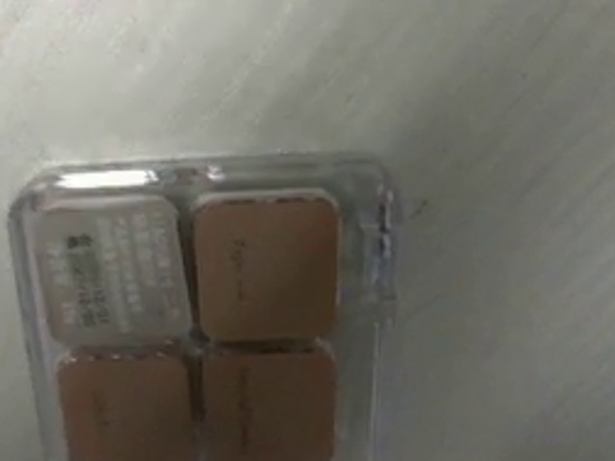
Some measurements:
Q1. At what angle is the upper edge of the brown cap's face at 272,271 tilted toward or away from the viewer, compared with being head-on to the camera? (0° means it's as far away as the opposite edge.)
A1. toward the viewer by 22 degrees

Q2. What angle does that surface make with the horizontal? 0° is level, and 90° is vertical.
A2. 4 degrees

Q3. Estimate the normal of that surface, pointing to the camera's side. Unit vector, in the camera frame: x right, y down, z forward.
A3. [0.02, 0.34, -0.94]

